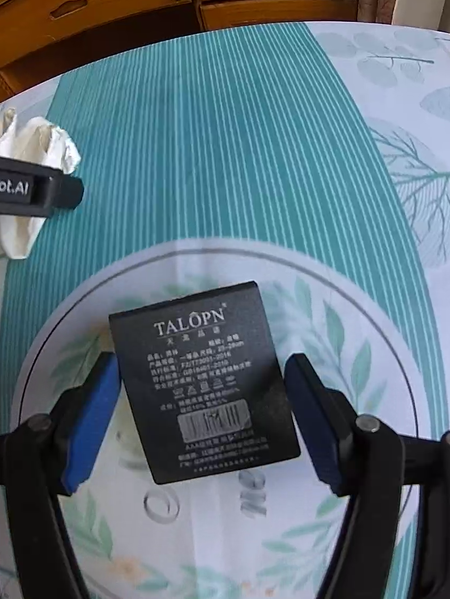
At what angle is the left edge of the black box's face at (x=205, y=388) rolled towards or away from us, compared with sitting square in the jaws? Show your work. Normal (right, down, forward): (0.06, -0.13, -0.99)
Line between the fingertips: (1.00, 0.00, 0.07)
Result: 0°
